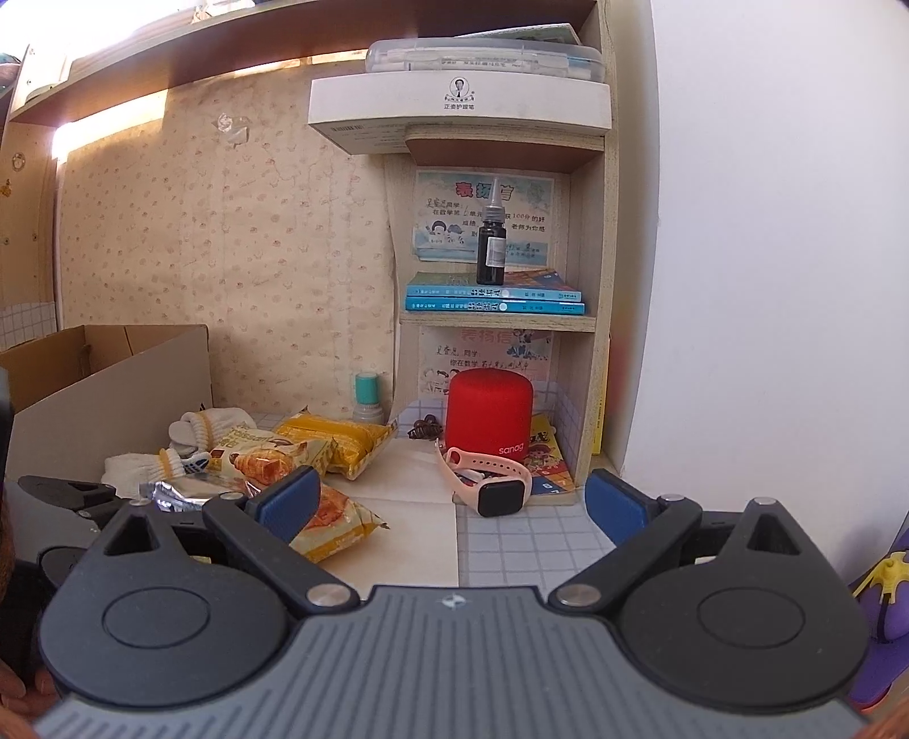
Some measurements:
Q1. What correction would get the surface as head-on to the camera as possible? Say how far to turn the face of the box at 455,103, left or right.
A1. turn it right by 1°

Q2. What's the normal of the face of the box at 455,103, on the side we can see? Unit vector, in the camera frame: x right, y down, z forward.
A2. [-0.02, 0.30, -0.95]

